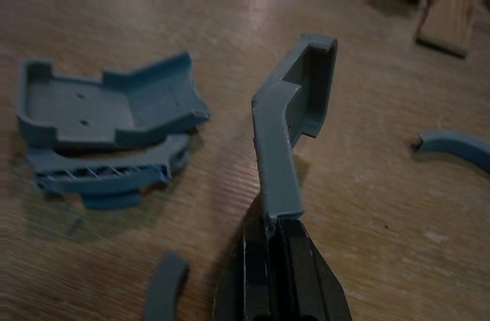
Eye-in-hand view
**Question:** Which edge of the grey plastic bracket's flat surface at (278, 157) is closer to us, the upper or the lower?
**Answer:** The lower edge.

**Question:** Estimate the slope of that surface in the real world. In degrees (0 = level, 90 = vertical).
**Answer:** 14 deg.

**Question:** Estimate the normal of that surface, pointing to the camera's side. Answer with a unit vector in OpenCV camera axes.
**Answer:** (-0.04, -0.53, -0.85)

